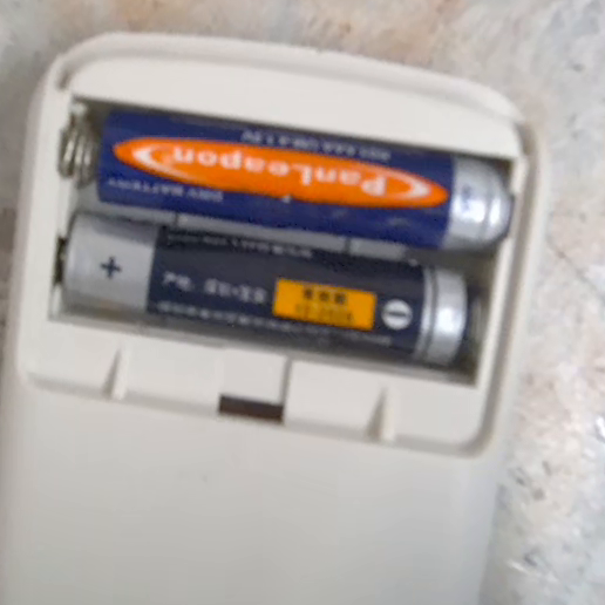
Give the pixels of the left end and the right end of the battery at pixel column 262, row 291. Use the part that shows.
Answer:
column 61, row 255 and column 473, row 329
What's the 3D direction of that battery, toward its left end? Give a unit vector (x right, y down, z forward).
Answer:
[-0.98, -0.16, -0.10]
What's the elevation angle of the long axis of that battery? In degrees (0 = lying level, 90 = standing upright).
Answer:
1 degree
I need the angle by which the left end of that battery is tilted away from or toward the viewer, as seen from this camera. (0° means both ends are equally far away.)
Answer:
Toward by 3 degrees
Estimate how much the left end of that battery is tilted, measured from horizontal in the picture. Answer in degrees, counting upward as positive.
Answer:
10
